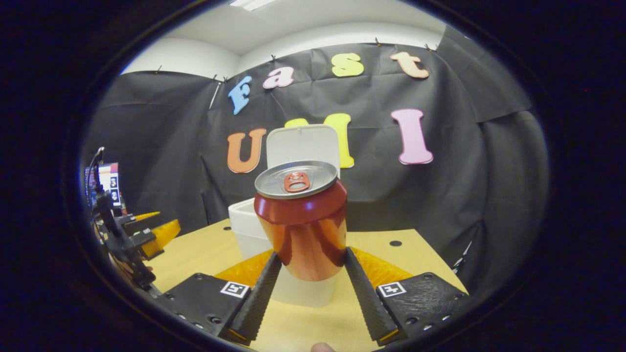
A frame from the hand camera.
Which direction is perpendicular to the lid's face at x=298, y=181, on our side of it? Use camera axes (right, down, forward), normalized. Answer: (-0.14, -0.84, -0.52)
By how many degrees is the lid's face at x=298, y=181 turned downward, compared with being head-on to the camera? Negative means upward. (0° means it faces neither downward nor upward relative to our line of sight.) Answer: -57
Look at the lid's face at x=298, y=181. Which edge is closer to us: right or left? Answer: The right edge.
